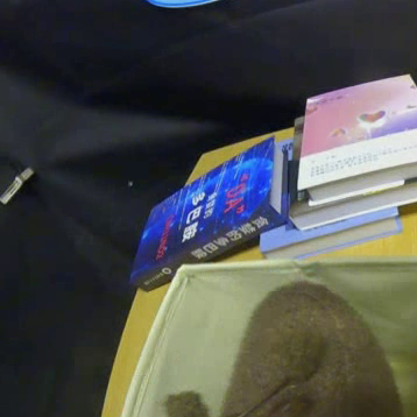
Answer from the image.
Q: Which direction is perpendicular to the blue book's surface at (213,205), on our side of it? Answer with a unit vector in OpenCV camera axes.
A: [-0.66, -0.61, -0.45]
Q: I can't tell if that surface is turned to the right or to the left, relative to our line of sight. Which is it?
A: To the left.
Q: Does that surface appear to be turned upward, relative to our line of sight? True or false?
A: True.
